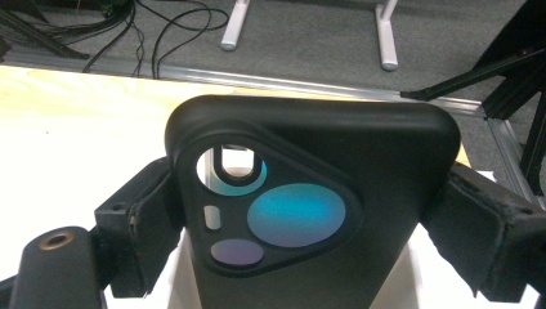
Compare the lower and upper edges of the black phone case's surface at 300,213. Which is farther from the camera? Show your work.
Normal (right, down, forward): x=0.02, y=0.48, z=-0.88
Result: Lower.
